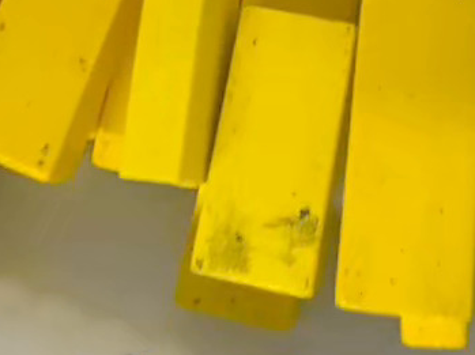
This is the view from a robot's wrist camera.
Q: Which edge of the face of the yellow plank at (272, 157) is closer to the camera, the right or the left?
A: The right edge.
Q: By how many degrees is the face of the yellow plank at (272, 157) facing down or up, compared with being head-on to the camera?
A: Up by 1 deg.
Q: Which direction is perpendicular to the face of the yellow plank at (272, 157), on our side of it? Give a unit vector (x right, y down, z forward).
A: [-0.26, 0.00, -0.97]
